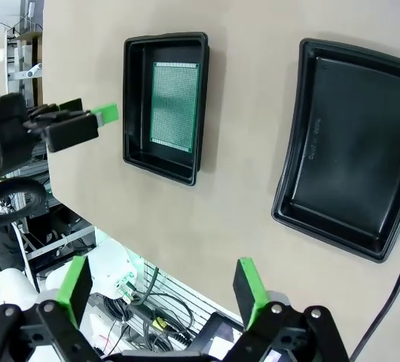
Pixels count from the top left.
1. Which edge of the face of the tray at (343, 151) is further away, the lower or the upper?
Lower.
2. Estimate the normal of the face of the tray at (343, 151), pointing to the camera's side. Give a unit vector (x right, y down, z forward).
x=-0.54, y=0.25, z=-0.80
